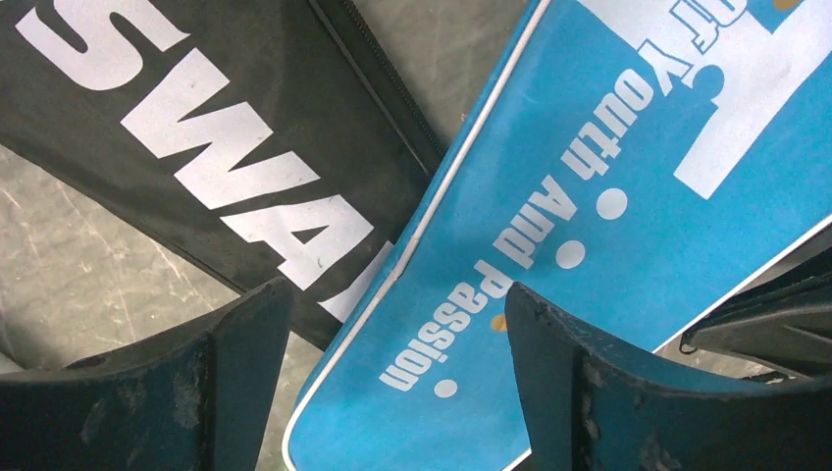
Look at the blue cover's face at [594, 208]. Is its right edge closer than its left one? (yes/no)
no
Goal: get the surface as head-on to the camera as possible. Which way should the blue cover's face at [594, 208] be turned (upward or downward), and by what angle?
turn it up by 18°
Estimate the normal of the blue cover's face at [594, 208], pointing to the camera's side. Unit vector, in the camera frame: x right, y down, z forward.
(0.10, 0.33, -0.94)
